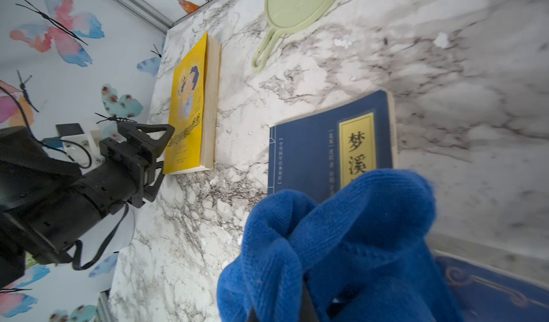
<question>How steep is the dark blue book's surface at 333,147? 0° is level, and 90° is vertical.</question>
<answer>4°</answer>
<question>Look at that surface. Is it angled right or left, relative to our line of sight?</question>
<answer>left</answer>
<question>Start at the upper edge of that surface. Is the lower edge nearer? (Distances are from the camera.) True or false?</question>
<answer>true</answer>
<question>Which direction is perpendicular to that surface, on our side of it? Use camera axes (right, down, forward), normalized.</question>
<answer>x=-0.64, y=-0.22, z=-0.74</answer>
